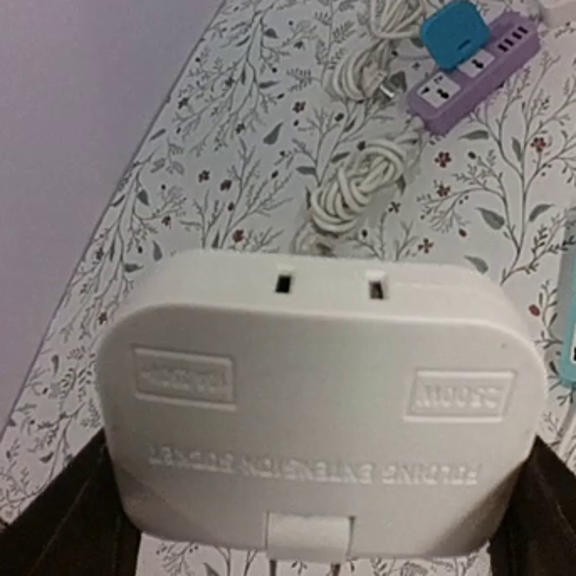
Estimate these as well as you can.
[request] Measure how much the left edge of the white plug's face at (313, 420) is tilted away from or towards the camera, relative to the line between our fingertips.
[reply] 2° away from the camera
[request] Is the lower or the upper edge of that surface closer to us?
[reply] The upper edge
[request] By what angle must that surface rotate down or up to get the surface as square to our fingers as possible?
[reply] Turn it 11° down
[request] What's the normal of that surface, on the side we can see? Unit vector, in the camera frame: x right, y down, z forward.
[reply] [-0.08, 0.45, -0.89]
